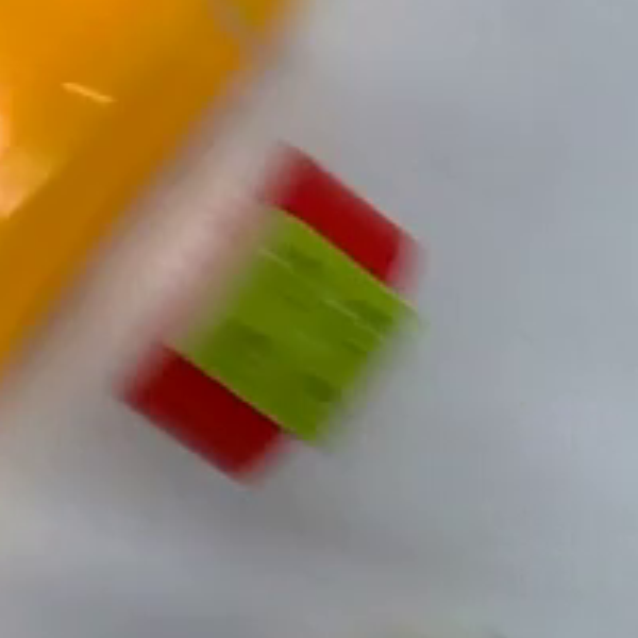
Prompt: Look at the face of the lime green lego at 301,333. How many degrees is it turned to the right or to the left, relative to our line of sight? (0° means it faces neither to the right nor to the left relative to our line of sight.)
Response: 18 deg to the right

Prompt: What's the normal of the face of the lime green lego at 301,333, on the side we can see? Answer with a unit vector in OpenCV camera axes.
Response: (0.31, 0.12, -0.94)

